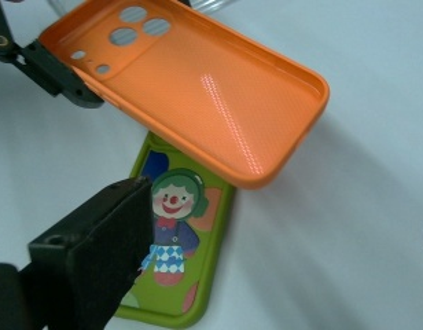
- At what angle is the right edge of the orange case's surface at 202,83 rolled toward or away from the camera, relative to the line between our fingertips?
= 2° toward.
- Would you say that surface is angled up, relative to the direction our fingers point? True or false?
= True.
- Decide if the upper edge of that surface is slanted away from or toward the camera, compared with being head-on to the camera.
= Away.
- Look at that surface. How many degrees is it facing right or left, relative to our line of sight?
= 13° left.
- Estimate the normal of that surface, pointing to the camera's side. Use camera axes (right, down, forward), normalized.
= [-0.17, -0.43, -0.89]
